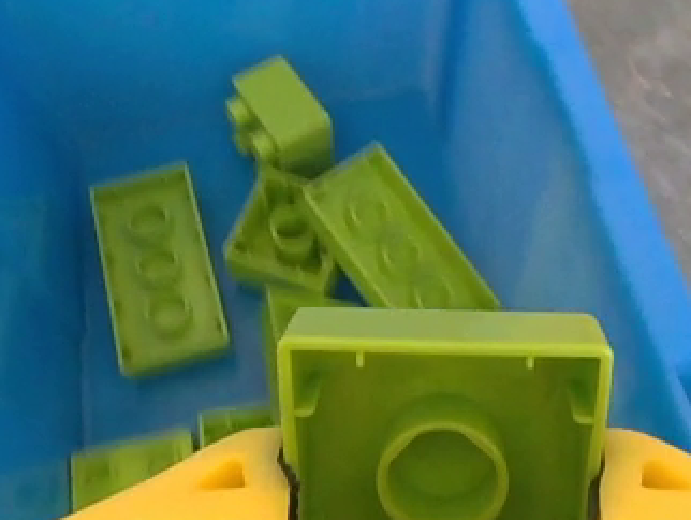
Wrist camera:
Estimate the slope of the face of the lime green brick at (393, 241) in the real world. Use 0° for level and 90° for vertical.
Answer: 15°
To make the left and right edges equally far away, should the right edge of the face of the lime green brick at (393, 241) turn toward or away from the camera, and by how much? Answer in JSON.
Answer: {"turn": "toward", "degrees": 15}
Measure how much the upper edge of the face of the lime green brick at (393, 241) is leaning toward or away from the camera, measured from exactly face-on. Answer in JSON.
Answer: {"direction": "away", "degrees": 19}
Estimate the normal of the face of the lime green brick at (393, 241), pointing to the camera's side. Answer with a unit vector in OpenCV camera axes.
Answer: x=0.20, y=-0.30, z=-0.93
